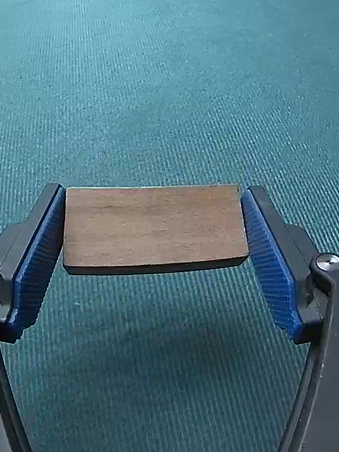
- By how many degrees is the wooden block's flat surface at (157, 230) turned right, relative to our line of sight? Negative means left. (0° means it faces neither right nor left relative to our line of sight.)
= 4
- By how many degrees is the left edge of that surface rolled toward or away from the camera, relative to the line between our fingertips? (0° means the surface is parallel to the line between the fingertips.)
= toward the camera by 2 deg
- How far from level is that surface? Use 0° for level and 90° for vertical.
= 9 deg
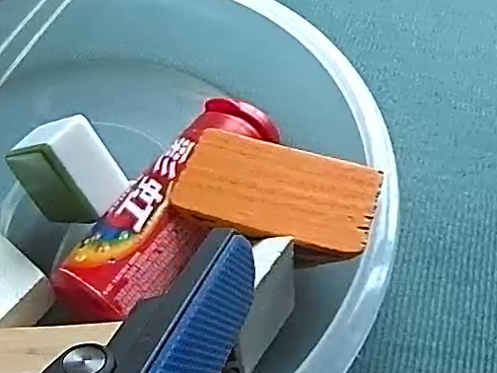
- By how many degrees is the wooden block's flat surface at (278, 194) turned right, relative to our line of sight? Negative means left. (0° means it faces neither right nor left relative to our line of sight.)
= -7
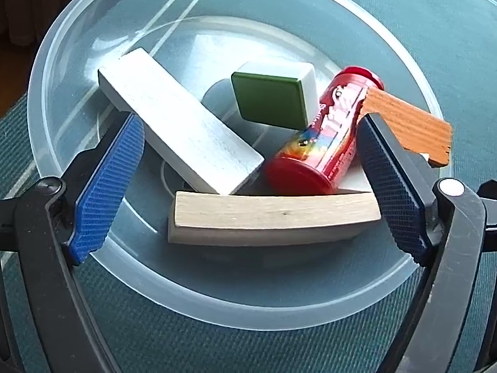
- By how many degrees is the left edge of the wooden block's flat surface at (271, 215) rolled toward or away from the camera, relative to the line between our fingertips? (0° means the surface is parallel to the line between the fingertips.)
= toward the camera by 16 deg
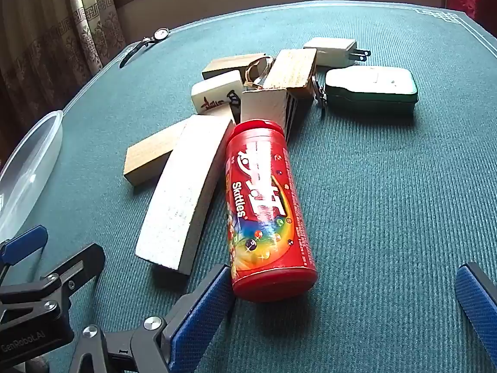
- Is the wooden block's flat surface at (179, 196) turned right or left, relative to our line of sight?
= left
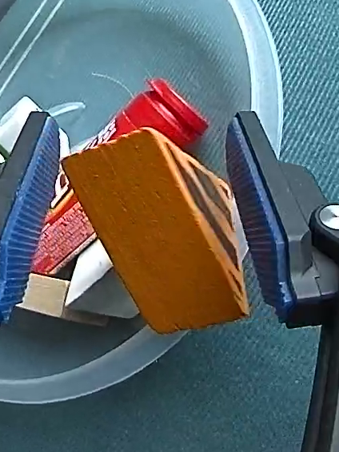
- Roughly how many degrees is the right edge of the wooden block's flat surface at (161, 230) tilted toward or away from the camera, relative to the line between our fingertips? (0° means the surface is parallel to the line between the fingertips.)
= toward the camera by 13 deg
